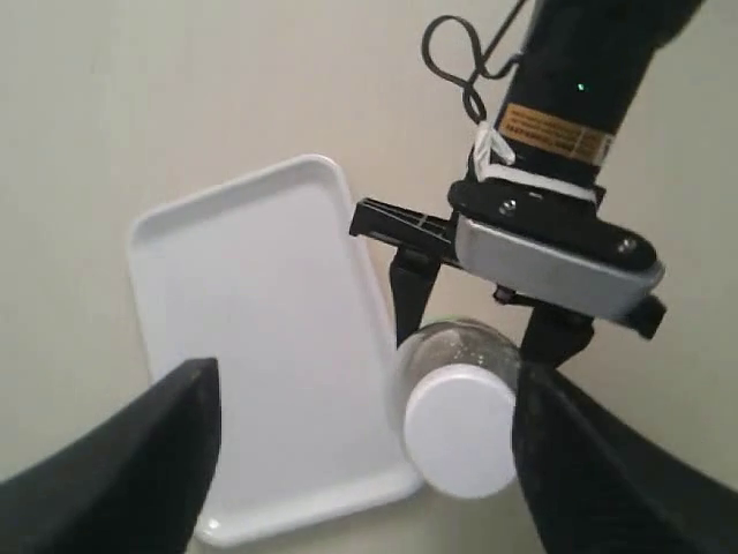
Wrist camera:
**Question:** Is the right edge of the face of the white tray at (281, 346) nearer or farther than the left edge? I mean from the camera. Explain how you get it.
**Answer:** Normal (right, down, forward): x=-0.22, y=-0.10, z=-0.97
Result: Nearer

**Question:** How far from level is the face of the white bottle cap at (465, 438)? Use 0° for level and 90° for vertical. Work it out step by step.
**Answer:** Normal (right, down, forward): x=-0.17, y=-0.17, z=-0.97
Up: x=-0.22, y=-0.10, z=-0.97
Result: 5 degrees

